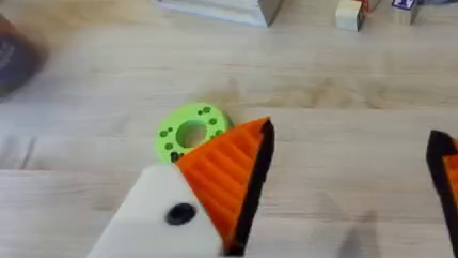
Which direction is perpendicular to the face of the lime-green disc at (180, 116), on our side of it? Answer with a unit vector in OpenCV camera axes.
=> x=-0.33, y=-0.41, z=-0.85
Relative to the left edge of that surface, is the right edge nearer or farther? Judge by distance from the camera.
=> nearer
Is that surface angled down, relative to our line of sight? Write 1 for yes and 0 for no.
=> 0
